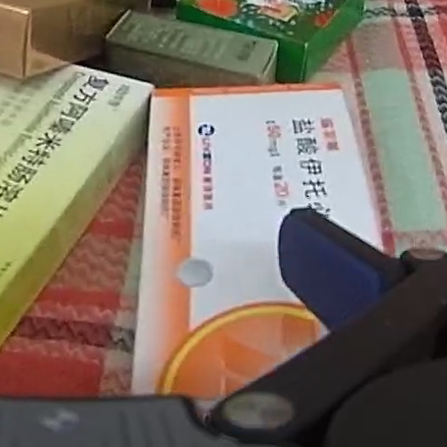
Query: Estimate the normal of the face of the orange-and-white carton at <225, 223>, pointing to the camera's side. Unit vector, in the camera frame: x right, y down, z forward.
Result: (0.01, -0.63, -0.78)
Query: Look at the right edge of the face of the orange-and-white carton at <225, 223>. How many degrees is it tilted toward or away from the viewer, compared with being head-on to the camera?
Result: 1 deg away from the viewer
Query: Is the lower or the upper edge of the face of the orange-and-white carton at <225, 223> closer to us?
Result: the lower edge
